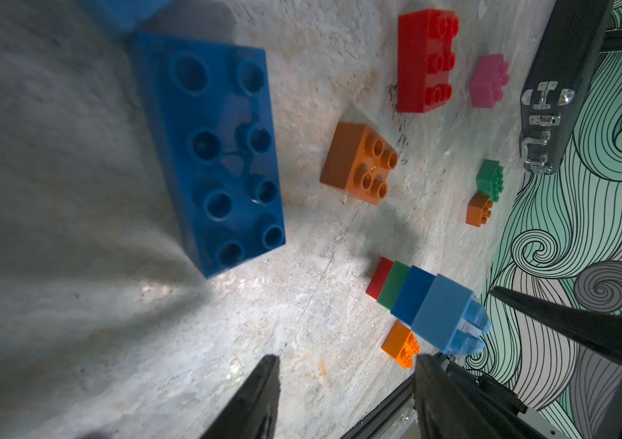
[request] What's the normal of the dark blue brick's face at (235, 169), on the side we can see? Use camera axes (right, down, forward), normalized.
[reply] x=0.60, y=0.30, z=-0.74
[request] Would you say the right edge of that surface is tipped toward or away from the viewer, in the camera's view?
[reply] Away from the viewer
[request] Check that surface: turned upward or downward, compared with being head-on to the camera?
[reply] Downward
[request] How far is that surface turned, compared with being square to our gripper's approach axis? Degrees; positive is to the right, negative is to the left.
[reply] 44
